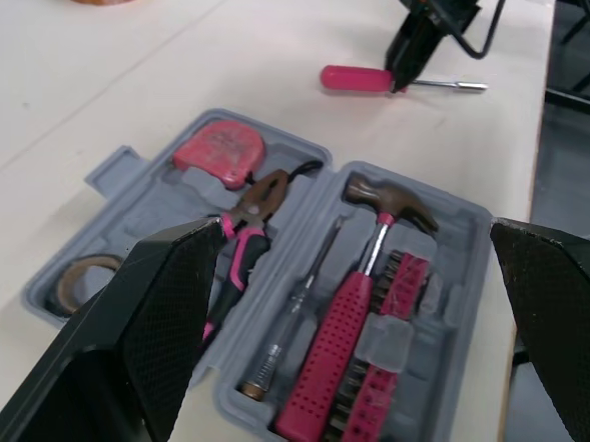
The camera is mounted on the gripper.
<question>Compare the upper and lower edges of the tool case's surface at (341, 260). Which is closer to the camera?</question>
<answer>lower</answer>
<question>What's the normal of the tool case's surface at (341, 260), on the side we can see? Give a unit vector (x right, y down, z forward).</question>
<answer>x=0.06, y=-0.52, z=-0.85</answer>
